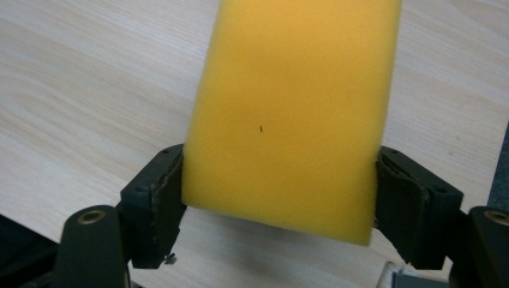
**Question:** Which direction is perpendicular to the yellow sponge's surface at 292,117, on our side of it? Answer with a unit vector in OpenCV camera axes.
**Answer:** x=-0.04, y=-0.10, z=-0.99

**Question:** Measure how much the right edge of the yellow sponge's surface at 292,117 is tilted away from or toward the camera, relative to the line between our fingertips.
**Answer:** Toward by 3 degrees.

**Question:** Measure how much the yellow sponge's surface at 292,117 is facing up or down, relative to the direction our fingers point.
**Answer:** Up by 23 degrees.

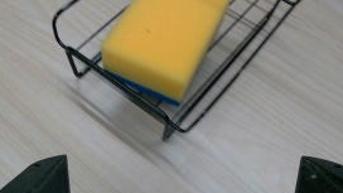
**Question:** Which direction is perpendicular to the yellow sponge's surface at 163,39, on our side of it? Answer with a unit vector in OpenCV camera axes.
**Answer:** x=0.13, y=-0.54, z=-0.83

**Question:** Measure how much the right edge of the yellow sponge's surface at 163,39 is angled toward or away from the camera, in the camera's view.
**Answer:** Away by 8 degrees.

